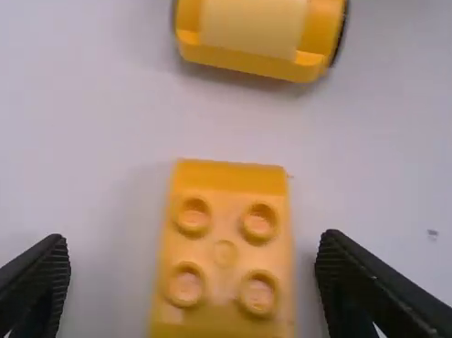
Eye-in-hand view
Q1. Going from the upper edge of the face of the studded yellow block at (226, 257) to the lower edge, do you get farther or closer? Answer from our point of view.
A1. closer

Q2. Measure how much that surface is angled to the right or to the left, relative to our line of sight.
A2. 3 deg to the right

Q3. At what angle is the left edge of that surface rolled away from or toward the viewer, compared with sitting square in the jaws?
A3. 1 deg away from the viewer

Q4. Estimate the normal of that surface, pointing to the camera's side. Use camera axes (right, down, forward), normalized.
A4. (0.05, -0.40, -0.92)

